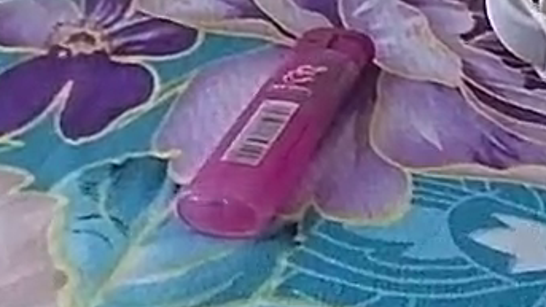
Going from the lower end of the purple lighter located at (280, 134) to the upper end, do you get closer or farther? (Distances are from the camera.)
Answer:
farther
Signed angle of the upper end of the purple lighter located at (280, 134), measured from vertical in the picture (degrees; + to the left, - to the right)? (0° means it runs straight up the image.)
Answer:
-32
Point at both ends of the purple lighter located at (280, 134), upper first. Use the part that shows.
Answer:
(350, 27) and (214, 243)
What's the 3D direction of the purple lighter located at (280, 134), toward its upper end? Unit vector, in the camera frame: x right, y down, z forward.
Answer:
[0.33, -0.56, 0.76]
